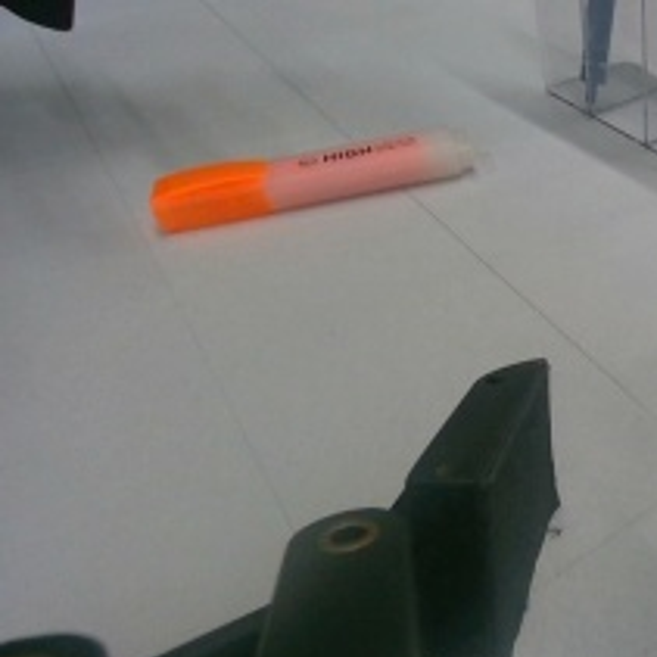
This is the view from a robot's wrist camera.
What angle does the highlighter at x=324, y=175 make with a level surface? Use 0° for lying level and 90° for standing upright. 0°.
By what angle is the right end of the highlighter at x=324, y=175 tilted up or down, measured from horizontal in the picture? 10° up.
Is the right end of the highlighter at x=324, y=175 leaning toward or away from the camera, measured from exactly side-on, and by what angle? 6° toward the camera.
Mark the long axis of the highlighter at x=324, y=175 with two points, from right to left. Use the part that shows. x=474, y=148 and x=150, y=206
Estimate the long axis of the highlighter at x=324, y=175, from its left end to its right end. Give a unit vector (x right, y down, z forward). x=0.95, y=-0.26, z=-0.16
